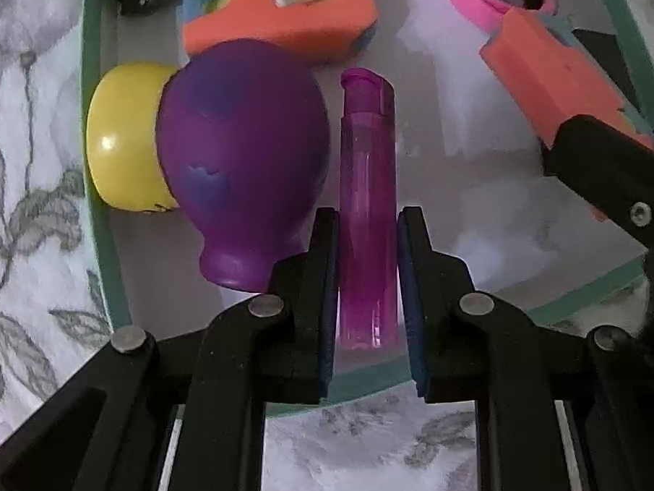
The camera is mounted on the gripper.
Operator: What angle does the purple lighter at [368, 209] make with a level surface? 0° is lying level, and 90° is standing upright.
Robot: 0 degrees
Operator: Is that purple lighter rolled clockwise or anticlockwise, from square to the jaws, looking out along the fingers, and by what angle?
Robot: clockwise by 1 degree
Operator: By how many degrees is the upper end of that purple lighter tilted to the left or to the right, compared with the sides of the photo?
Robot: 0 degrees
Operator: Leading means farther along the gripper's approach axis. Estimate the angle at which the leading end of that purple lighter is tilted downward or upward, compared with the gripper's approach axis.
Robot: up by 56 degrees
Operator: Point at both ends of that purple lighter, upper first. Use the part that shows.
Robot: [369, 68] and [367, 349]
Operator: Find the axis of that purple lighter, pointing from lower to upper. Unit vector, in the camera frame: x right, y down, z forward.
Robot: x=0.02, y=-1.00, z=0.02
